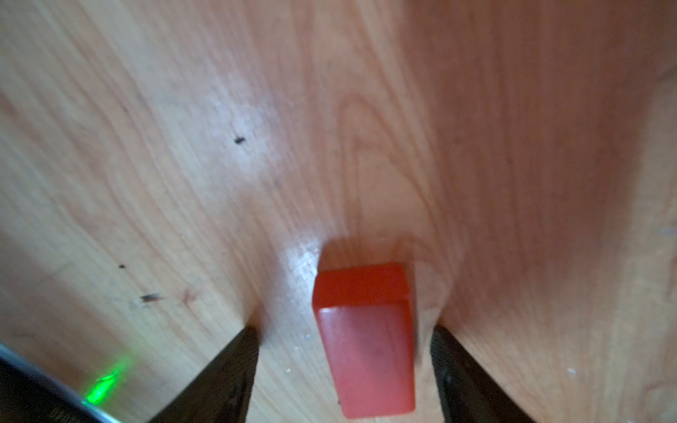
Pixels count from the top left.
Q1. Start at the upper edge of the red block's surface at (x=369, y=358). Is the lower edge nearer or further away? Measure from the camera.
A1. further away

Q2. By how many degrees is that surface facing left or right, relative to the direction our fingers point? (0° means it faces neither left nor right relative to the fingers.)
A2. 0°

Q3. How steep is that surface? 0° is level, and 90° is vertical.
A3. 3°

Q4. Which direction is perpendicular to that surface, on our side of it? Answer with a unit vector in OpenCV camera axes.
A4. (-0.01, 0.42, -0.91)

